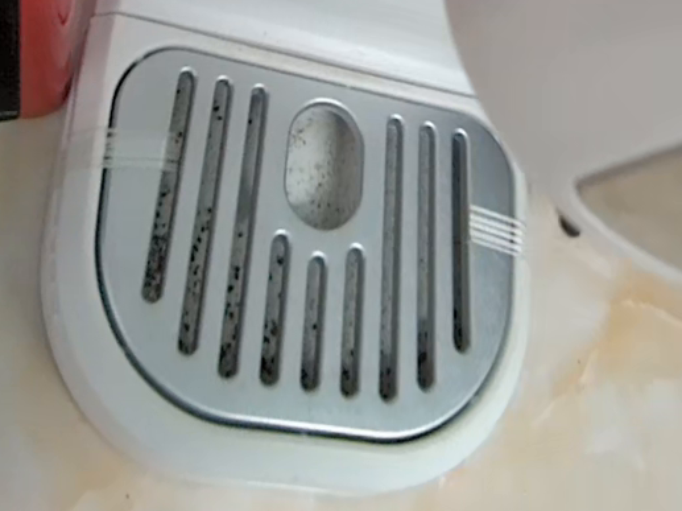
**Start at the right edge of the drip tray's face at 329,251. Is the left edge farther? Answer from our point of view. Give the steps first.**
Normal (right, down, forward): (0.36, -0.18, -0.91)
Result: no

